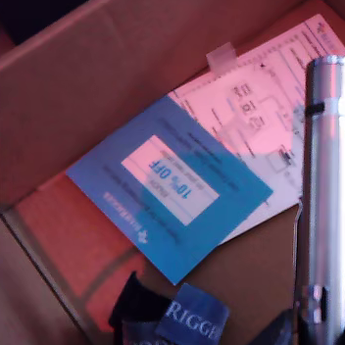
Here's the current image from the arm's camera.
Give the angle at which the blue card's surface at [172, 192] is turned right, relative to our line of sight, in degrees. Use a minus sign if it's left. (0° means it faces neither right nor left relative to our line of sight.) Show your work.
Normal (right, down, forward): x=-0.26, y=-0.42, z=-0.87
Result: -17
